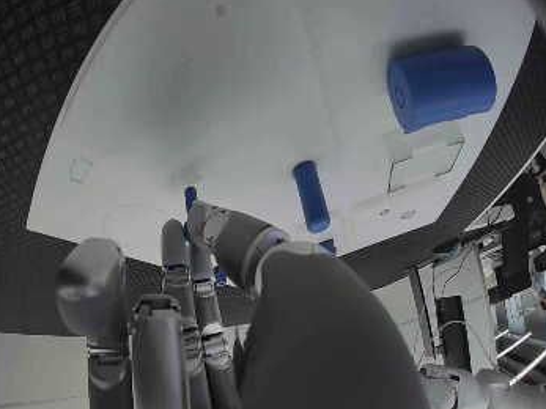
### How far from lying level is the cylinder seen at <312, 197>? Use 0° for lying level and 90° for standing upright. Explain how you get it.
Ends: upper <301, 163>; lower <321, 231>
Axis, lower to upper (right, down, forward): [-0.23, -0.85, 0.48]
Up: [0.21, 0.87, -0.45]
Result: 87 degrees

